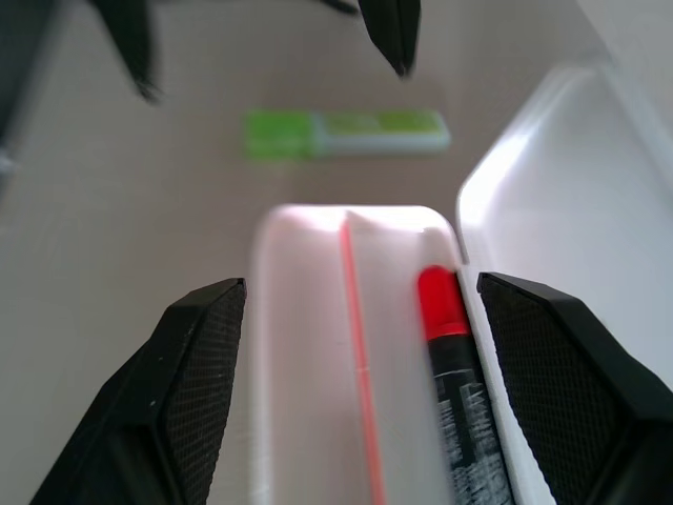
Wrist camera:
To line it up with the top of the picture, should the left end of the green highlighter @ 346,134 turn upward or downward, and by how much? turn it 2 deg up
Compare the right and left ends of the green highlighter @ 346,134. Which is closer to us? left
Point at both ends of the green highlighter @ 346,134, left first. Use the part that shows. 244,137 and 450,131
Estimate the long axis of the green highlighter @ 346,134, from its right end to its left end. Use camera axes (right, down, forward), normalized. x=-0.98, y=0.07, z=-0.17
